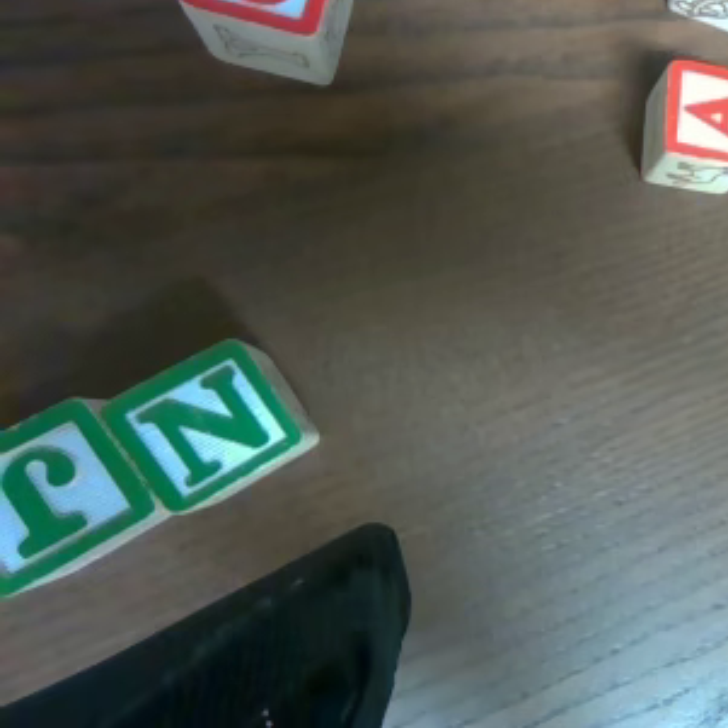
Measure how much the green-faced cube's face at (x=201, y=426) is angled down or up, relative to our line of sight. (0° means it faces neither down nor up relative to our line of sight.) up by 1°
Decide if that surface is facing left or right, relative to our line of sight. left
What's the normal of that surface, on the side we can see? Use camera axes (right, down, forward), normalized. x=-0.09, y=-0.08, z=-0.99
